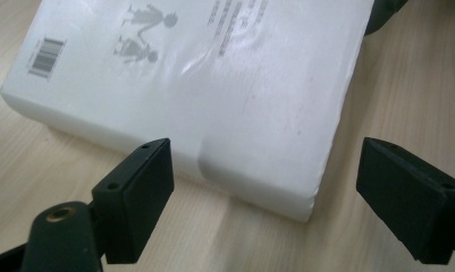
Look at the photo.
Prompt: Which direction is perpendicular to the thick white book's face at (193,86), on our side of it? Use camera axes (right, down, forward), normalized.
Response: x=-0.30, y=-0.14, z=-0.95

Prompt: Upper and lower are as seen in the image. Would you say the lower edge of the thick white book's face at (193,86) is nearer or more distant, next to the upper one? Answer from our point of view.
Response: Nearer

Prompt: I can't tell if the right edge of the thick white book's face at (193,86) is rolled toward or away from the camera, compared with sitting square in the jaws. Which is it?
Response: Toward

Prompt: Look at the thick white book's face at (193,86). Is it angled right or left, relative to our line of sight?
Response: Left

